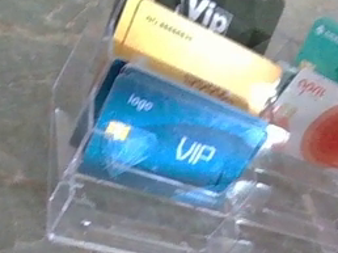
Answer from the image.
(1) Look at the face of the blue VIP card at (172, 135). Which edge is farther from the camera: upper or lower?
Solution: the lower edge
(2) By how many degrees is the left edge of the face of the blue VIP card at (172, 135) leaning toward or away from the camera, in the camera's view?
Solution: 19 degrees toward the camera
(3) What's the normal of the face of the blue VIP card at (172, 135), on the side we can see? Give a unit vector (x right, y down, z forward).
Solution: [0.28, 0.43, -0.86]
